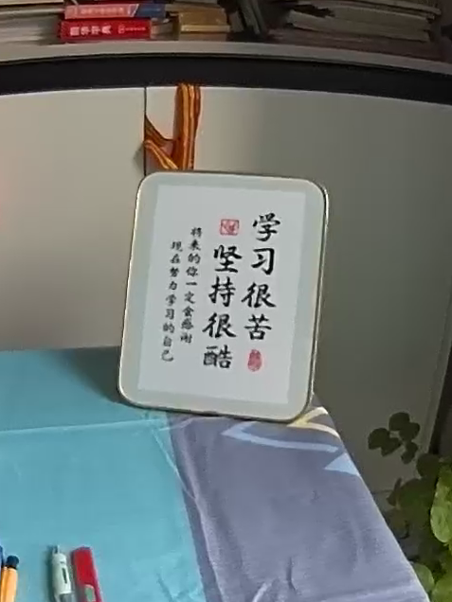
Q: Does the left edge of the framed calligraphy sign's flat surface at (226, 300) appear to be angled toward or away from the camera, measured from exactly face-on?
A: away
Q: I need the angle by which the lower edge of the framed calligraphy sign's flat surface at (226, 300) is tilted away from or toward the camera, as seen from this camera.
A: 5° toward
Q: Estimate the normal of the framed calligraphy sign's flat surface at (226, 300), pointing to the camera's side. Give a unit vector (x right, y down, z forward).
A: [-0.14, -0.08, -0.99]
